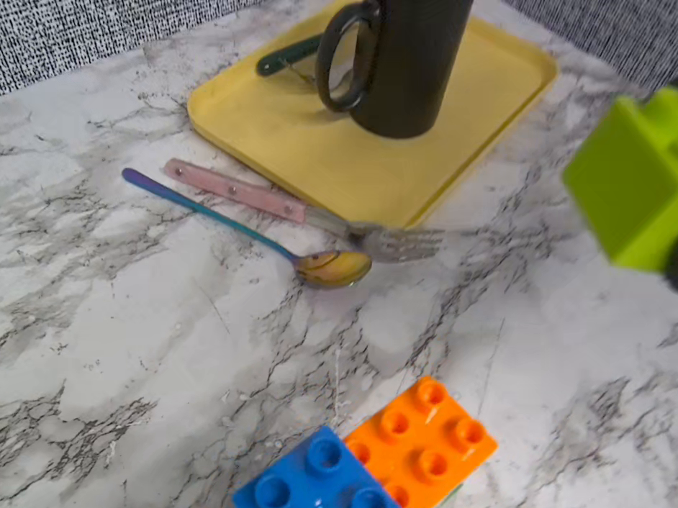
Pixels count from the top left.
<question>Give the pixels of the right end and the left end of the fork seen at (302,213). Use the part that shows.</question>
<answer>(435,260) and (165,164)</answer>
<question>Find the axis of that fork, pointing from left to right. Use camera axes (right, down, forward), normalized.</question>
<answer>[0.94, 0.32, -0.07]</answer>
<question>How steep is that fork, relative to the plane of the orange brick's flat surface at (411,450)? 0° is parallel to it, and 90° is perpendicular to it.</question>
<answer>3°.</answer>
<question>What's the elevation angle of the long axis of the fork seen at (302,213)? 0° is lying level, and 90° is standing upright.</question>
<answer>2°.</answer>
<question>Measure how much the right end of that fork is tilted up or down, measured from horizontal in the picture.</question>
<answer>20° down.</answer>
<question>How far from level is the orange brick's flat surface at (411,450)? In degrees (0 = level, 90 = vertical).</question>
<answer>4°.</answer>
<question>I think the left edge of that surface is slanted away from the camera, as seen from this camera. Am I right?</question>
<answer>Nope.</answer>
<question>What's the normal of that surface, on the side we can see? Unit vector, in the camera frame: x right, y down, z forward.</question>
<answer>[0.24, -0.69, -0.68]</answer>
